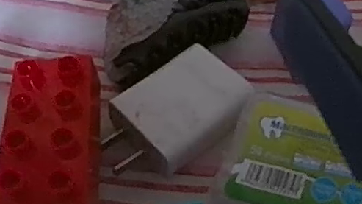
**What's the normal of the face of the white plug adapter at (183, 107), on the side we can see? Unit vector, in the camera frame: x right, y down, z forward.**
[0.06, -0.52, -0.85]

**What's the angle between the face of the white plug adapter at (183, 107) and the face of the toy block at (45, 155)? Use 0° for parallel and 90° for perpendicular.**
2°.

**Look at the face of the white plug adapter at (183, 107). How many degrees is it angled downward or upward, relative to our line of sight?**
31° upward.

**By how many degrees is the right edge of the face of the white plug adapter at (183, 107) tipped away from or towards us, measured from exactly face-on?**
4° away from us.

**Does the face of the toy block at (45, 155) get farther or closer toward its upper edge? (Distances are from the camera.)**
Farther.

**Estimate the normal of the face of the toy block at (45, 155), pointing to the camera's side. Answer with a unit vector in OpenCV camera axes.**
[0.06, -0.54, -0.84]

